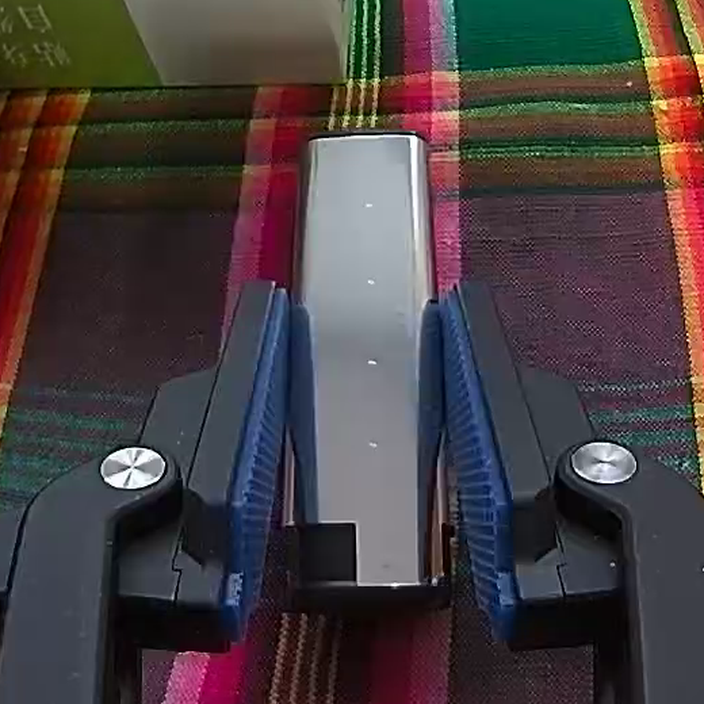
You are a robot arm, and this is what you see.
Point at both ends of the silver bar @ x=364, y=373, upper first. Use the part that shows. x=364, y=134 and x=363, y=609
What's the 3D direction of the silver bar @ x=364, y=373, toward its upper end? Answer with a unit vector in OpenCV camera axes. (0.01, -0.90, 0.44)
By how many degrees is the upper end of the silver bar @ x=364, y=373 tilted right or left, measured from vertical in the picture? 0°
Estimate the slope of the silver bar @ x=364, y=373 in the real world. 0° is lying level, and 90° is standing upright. 5°
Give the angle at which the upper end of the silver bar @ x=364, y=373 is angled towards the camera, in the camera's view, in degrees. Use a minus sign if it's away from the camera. -27
